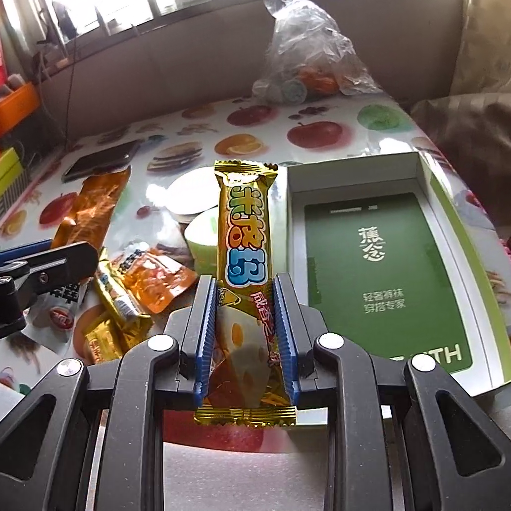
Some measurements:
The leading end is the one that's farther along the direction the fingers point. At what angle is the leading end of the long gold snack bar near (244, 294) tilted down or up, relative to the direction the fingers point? 38° up
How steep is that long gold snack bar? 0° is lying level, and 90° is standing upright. 14°
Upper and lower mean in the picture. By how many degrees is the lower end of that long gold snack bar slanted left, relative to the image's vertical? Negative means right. -1
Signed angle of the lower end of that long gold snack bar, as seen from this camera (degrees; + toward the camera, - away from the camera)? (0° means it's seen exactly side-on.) 25
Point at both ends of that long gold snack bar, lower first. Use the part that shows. (247, 425) and (242, 160)
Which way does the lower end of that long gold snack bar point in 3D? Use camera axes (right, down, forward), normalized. x=0.04, y=0.89, z=-0.46
